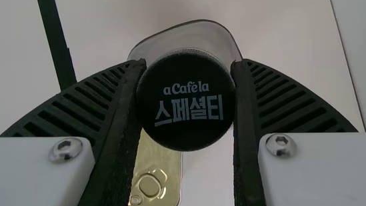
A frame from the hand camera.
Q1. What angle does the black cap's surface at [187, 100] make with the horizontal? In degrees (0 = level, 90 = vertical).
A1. 7 degrees

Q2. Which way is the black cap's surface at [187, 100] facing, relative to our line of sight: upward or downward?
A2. downward

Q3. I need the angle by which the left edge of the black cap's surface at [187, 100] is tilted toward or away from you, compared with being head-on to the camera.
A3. away from me by 4 degrees

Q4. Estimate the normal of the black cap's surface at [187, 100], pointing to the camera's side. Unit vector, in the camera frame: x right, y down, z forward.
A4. (-0.09, 0.28, -0.96)

